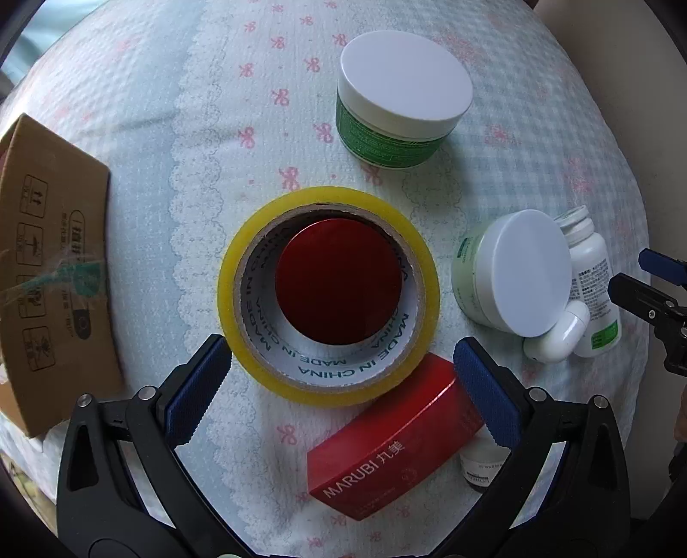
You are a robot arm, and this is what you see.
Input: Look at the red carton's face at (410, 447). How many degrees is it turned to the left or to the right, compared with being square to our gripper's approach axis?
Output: 5 degrees right.
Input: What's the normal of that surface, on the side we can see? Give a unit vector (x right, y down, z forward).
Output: (0.10, -0.06, -0.99)
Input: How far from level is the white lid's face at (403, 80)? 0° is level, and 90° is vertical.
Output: 0 degrees.
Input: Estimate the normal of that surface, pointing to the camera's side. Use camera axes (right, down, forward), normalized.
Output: (0.06, 0.02, -1.00)
